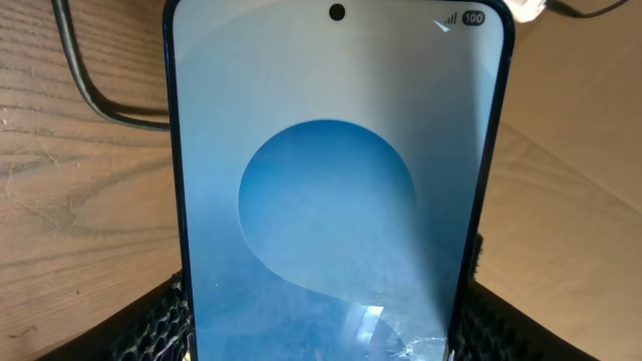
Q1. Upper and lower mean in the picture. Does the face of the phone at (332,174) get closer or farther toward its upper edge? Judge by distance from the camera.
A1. closer

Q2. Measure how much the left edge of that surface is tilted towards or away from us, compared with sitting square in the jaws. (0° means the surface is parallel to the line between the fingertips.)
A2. 1° away

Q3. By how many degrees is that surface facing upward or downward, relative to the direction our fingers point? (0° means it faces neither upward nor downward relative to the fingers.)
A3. 10° up

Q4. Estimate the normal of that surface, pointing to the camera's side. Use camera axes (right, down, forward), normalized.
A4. (-0.02, 0.28, -0.96)

